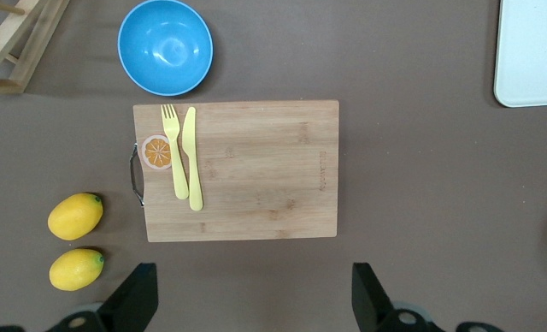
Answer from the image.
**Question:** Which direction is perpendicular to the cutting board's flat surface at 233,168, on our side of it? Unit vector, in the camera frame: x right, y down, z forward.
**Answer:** (0.03, 0.26, -0.97)

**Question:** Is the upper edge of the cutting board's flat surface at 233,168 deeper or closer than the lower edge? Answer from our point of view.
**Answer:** closer

